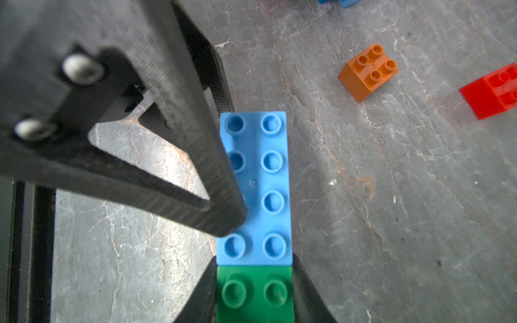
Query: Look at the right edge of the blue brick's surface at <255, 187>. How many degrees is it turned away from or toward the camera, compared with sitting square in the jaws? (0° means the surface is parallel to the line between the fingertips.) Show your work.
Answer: Normal (right, down, forward): x=-0.03, y=-0.22, z=-0.98
Line between the fingertips: x=1.00, y=0.01, z=0.02
Result: toward by 3 deg
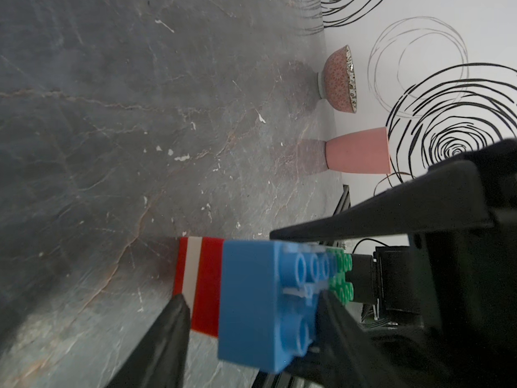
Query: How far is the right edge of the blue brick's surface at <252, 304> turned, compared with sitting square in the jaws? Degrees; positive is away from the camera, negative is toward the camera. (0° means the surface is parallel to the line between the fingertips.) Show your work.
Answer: Normal (right, down, forward): x=-0.42, y=-0.12, z=-0.90
Line between the fingertips: x=1.00, y=-0.01, z=0.03
Result: -26
